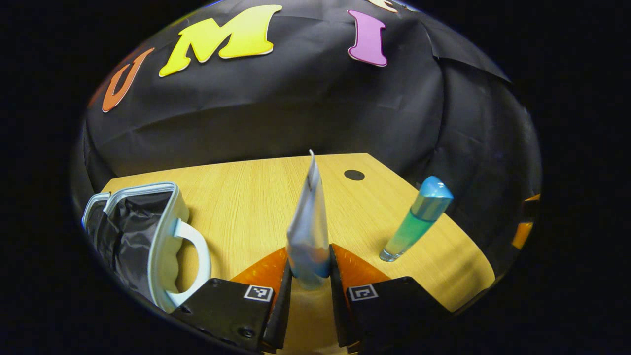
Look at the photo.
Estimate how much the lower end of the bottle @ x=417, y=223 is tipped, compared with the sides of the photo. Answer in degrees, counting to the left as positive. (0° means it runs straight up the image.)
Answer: 36
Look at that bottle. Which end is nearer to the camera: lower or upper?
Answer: The upper end
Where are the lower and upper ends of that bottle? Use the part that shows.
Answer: x=383, y=261 and x=443, y=180
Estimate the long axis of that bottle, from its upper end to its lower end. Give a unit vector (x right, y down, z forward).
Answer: (-0.03, 0.85, 0.53)
